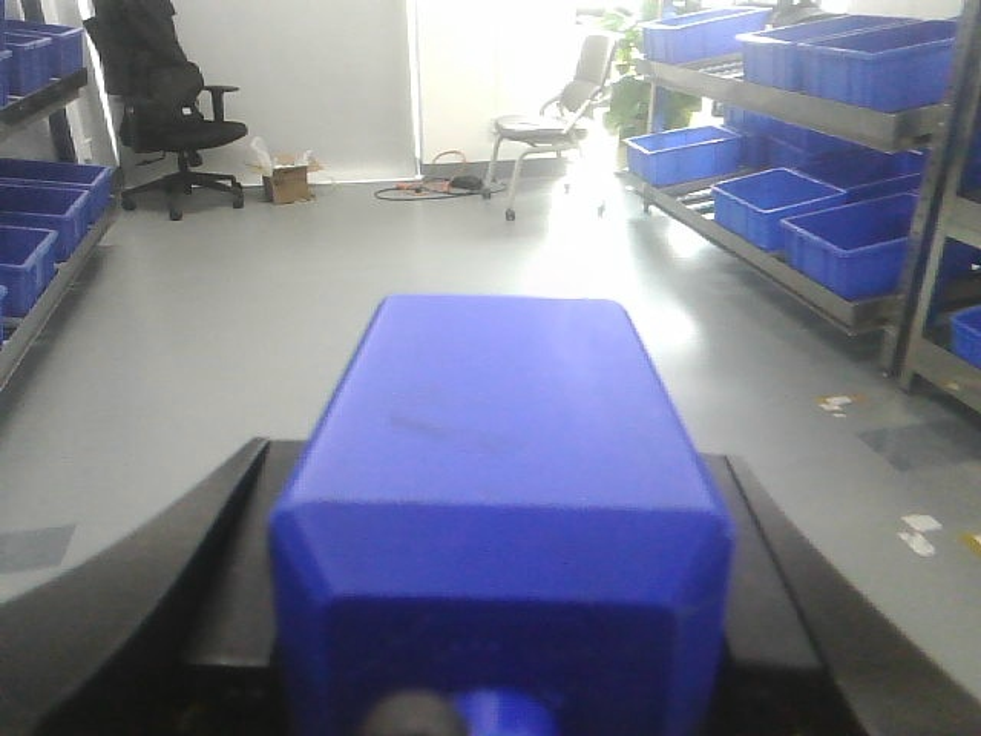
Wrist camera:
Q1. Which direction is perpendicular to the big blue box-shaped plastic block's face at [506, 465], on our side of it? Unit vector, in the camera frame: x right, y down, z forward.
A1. [0.02, -0.87, -0.49]

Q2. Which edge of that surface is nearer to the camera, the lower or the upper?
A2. Lower.

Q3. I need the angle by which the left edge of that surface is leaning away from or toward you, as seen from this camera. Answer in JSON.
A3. {"direction": "toward", "degrees": 3}

